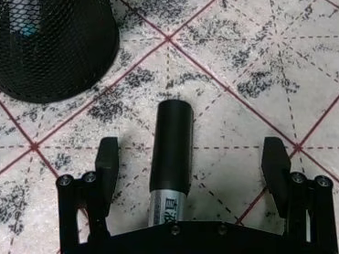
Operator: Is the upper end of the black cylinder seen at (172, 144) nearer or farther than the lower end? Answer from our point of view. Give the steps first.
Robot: Ends: upper (174, 99); lower (170, 192)
Axis, lower to upper (right, down, forward): x=0.05, y=-0.93, z=0.37
Result: farther
